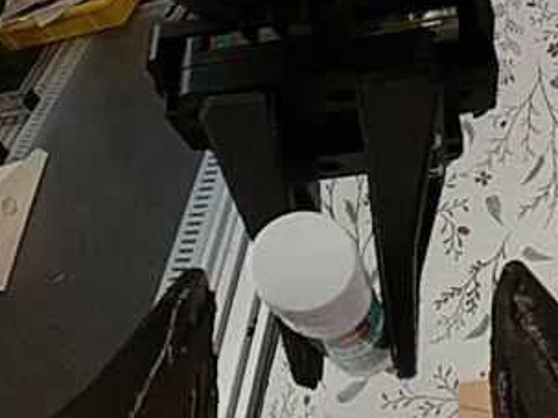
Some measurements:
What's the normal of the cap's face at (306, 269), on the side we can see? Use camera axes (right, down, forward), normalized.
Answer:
x=-0.28, y=-0.28, z=-0.92
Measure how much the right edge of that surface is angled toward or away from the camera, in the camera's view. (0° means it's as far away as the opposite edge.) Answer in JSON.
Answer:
{"direction": "toward", "degrees": 14}
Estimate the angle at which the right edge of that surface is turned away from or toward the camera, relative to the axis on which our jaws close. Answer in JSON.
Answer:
{"direction": "toward", "degrees": 10}
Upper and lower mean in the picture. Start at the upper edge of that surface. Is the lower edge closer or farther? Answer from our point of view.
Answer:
closer
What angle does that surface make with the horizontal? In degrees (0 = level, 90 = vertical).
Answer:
20°
